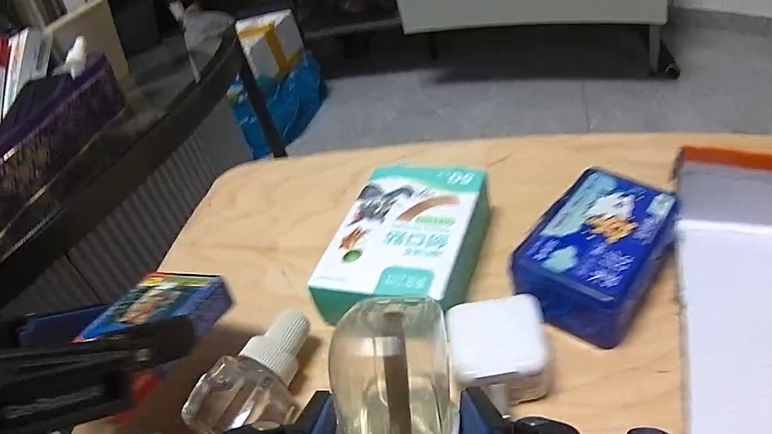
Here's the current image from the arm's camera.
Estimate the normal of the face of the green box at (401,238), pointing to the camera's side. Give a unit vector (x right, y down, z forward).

(-0.22, -0.76, -0.61)

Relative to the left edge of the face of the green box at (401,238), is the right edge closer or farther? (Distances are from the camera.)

Closer

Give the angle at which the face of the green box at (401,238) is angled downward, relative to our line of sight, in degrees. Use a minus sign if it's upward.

-49

